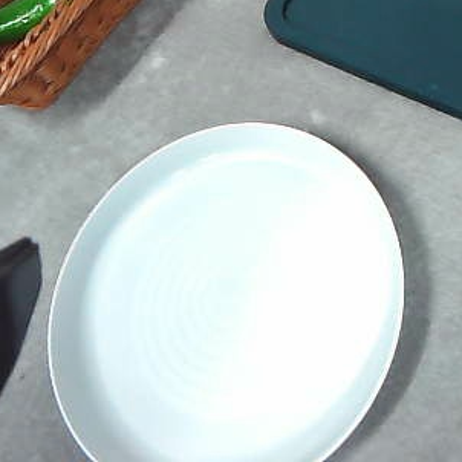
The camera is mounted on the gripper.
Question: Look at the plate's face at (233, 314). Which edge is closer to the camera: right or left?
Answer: The right edge

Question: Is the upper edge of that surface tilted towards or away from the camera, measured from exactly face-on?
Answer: Away from the camera

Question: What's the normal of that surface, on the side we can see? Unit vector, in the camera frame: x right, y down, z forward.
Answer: x=-0.37, y=-0.32, z=-0.87

